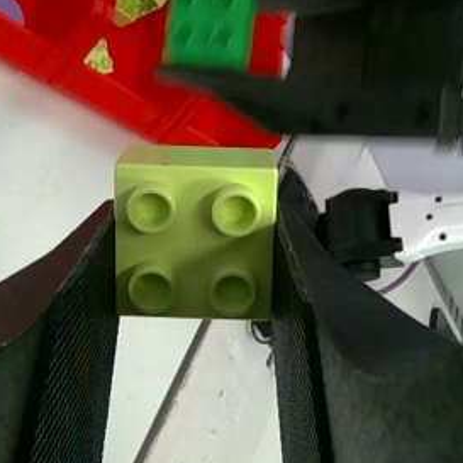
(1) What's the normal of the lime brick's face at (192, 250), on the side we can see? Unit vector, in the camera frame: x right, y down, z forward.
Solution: [-0.02, 0.33, -0.94]
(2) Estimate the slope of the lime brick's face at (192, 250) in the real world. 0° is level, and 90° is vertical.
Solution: 61 degrees
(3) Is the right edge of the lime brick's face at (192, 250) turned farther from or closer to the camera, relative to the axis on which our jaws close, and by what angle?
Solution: 1 degree closer to the camera
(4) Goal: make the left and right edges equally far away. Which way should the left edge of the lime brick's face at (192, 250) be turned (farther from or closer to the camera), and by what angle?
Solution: turn it 5 degrees closer to the camera
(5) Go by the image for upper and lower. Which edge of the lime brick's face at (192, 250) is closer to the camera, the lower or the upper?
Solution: the upper edge
